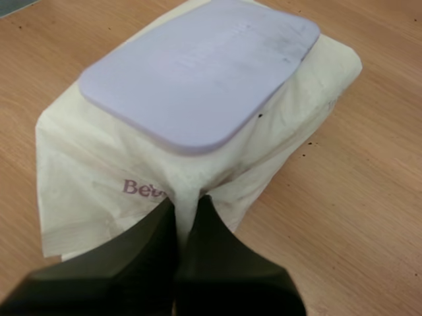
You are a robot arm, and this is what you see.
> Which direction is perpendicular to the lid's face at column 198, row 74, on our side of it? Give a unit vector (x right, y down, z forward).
x=0.08, y=-0.53, z=-0.84
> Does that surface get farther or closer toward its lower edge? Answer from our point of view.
closer
